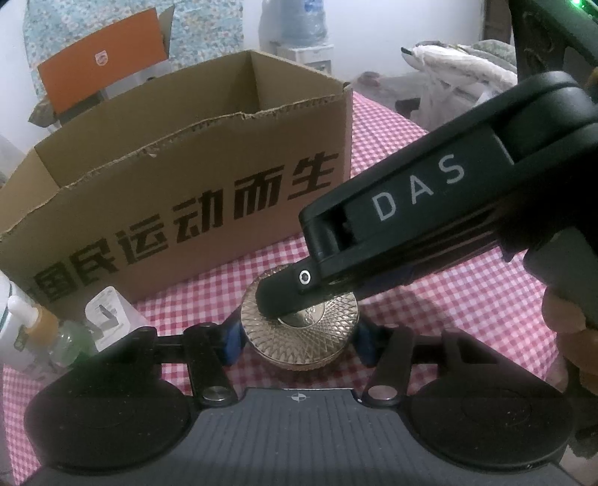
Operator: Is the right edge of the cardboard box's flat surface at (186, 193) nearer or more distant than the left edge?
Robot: more distant
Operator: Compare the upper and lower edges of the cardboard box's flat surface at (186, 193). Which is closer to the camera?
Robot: upper
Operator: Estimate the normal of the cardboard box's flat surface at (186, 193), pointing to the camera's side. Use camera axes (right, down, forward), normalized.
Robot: x=0.43, y=0.68, z=-0.59
